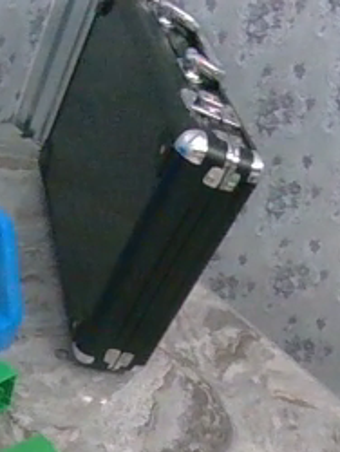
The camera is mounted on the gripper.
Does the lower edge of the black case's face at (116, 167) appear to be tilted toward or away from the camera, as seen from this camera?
Toward the camera.
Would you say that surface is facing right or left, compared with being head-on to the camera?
Left.
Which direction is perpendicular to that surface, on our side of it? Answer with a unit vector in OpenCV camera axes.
(-0.87, -0.26, -0.42)
